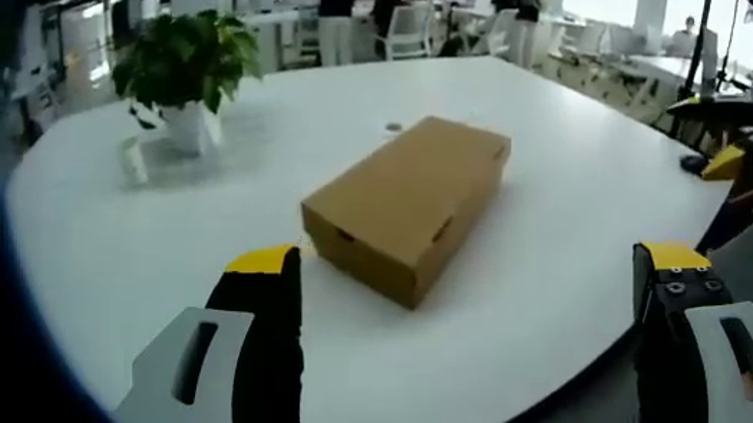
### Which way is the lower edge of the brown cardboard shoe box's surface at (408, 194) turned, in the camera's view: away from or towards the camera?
Towards the camera.

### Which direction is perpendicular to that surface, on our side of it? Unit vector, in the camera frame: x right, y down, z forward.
(-0.07, -0.74, -0.67)

